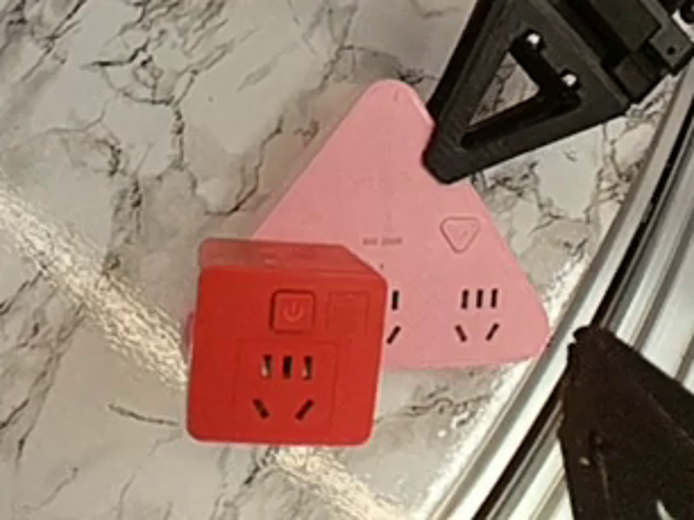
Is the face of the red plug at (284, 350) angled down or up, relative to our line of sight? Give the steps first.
Normal (right, down, forward): (0.15, 0.16, -0.97)
Result: Down.
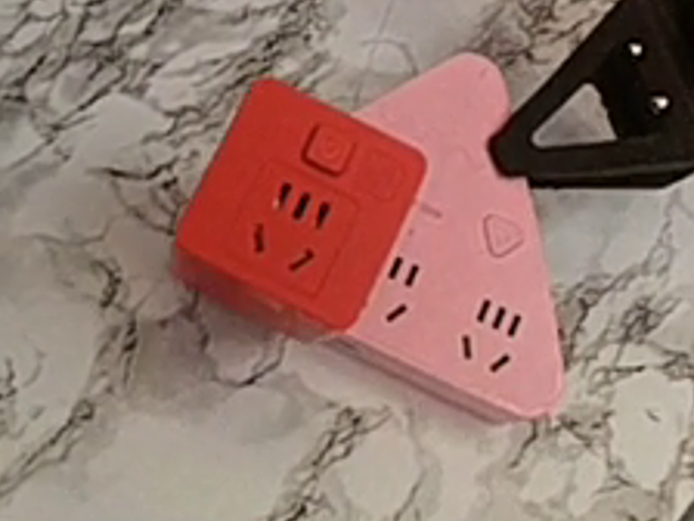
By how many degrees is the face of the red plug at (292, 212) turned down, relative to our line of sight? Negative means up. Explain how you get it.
Normal (right, down, forward): (0.14, -0.14, -0.98)
Result: -11
